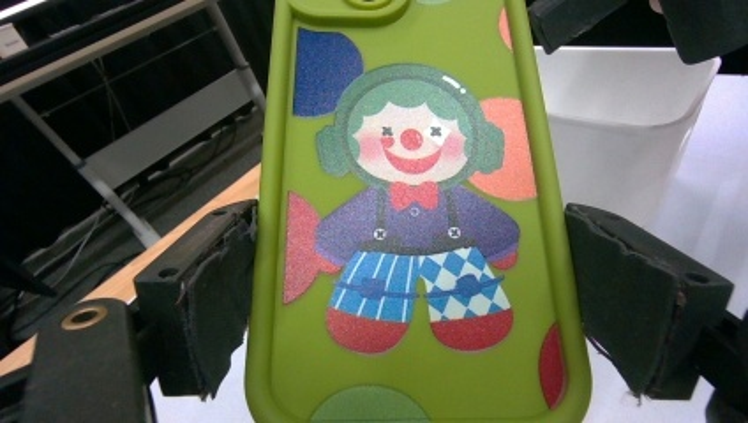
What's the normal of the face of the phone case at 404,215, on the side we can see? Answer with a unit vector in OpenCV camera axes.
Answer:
[0.02, -0.30, -0.95]
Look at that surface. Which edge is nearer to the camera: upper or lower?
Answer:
the lower edge
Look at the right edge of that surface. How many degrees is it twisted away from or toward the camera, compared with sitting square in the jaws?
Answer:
1 degree away from the camera
